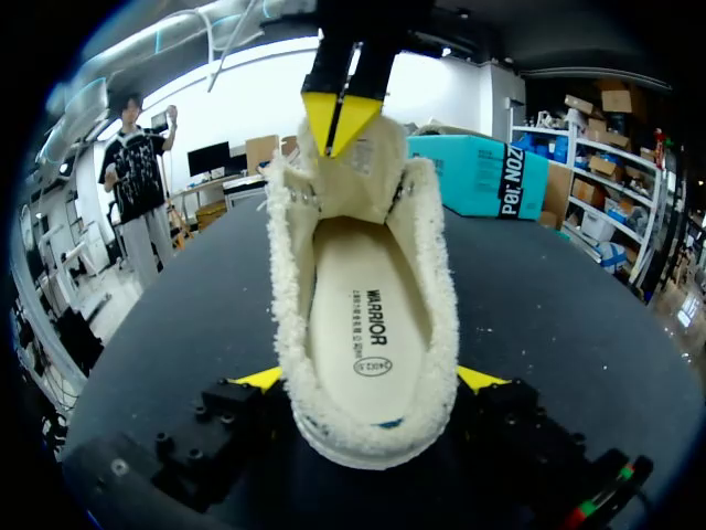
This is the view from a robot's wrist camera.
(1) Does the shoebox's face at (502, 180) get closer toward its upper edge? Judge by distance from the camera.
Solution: Yes.
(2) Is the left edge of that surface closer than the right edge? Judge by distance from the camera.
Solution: Yes.
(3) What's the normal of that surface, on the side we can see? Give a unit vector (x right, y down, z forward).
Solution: [0.11, 0.49, -0.87]
